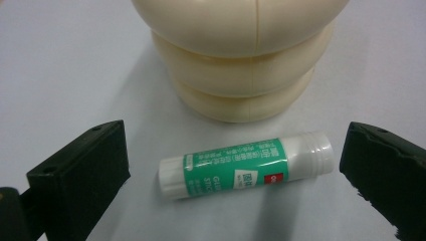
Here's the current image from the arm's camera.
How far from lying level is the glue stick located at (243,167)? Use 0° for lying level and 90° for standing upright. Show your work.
Ends: left (159,181); right (332,151)
Axis, right to left (right, down, forward): [-0.98, 0.18, 0.02]
Up: [-0.11, -0.40, -0.91]
Result: 1 degree
